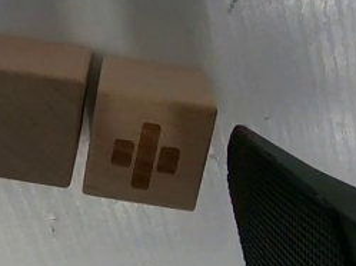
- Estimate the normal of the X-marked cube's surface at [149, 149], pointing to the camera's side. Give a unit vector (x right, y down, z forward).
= (0.07, 0.41, -0.91)
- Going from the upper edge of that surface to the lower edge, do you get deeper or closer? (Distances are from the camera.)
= deeper
